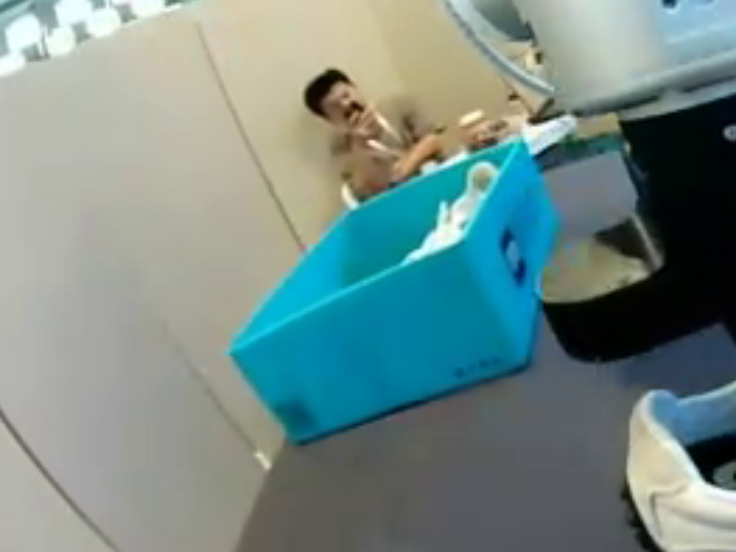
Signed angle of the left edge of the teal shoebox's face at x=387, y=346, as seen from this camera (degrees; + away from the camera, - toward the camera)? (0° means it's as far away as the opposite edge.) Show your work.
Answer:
Normal (right, down, forward): x=-0.31, y=0.47, z=-0.83
Result: 19
